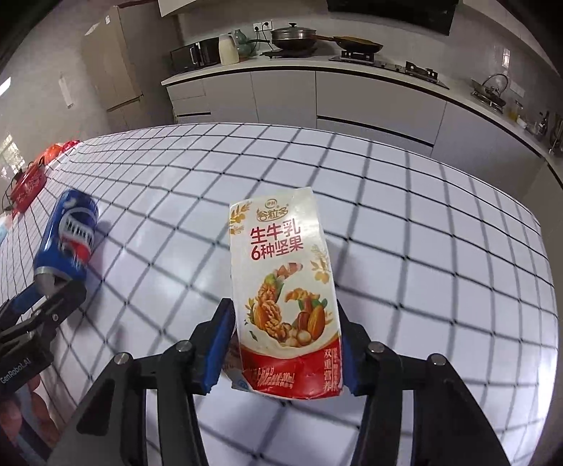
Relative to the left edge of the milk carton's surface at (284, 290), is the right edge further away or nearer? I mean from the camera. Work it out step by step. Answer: Normal (right, down, forward): (-0.15, -0.43, -0.89)
Result: nearer
